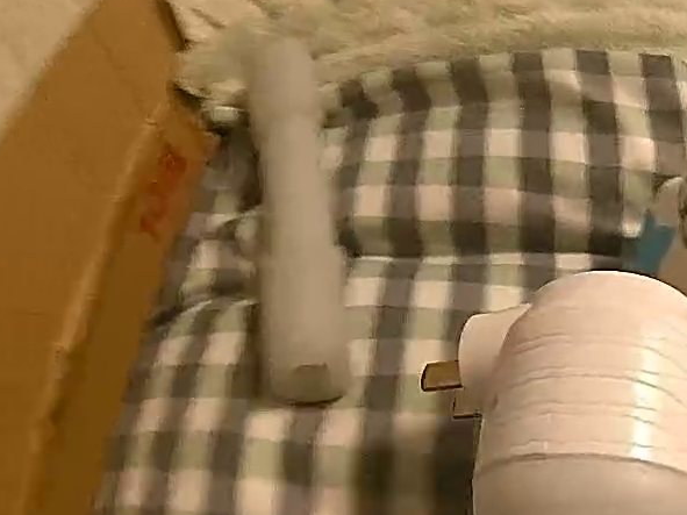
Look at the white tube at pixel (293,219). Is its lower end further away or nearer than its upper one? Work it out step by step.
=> Ends: lower (317,405); upper (283,34)
Axis, upper to lower (right, down, forward): (0.13, 0.78, -0.61)
Result: nearer
